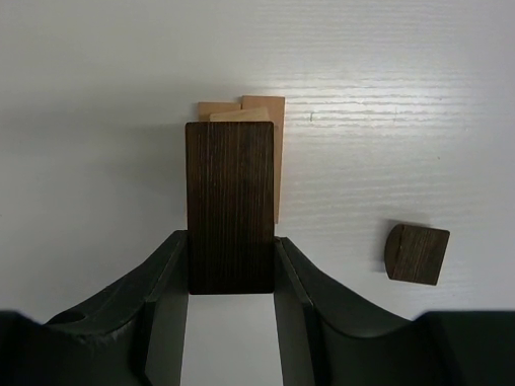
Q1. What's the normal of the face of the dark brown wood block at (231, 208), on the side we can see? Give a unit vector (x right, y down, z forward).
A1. (0.09, 0.16, -0.98)

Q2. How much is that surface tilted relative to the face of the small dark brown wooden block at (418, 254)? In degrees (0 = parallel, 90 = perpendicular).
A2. 2°

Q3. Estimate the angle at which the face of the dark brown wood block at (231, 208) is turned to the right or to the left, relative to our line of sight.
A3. 1° to the right

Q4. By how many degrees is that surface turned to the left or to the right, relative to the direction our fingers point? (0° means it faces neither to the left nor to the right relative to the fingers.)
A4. 2° to the right

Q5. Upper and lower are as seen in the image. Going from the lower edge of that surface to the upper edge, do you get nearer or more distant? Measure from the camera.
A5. Nearer

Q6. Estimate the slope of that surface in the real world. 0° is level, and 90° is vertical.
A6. 2°

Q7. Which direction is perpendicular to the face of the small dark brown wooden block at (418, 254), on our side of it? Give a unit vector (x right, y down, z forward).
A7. (0.06, 0.17, -0.98)

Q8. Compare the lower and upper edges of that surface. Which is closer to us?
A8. The upper edge

